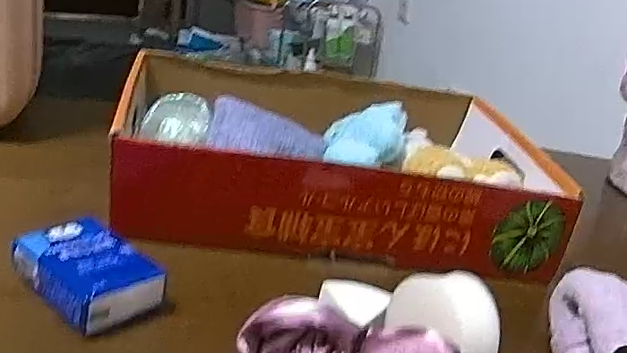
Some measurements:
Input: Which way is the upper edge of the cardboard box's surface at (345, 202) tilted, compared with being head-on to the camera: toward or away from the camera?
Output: Toward.
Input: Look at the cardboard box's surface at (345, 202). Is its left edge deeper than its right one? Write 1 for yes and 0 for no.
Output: 0
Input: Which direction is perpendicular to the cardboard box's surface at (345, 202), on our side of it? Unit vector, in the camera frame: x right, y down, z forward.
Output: (0.14, 0.45, -0.88)
